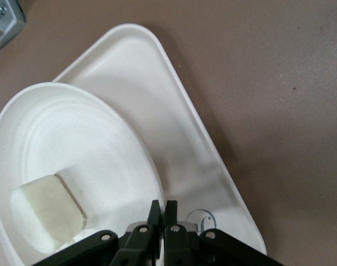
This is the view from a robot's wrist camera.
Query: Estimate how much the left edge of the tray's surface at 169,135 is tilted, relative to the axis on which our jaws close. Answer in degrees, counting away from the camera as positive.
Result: 21
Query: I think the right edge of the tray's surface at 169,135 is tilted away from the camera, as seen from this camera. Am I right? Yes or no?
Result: No.
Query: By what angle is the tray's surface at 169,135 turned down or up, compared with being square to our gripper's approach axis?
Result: 0 deg.
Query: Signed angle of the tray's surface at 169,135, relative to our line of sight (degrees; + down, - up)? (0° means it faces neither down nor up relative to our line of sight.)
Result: 8
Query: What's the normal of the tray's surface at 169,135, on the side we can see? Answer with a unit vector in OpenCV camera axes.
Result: [-0.40, 0.11, -0.91]
